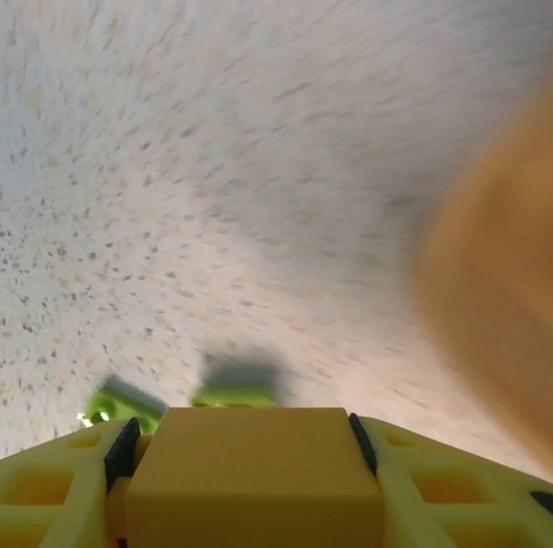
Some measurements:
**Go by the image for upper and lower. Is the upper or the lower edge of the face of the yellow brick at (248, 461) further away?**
Upper

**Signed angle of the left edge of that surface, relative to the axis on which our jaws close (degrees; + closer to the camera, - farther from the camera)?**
2

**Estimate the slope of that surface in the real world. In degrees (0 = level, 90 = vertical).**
78°

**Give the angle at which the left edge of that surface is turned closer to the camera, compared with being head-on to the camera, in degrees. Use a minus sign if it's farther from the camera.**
3

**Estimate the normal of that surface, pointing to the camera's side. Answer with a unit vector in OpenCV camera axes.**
(0.04, -0.98, -0.19)

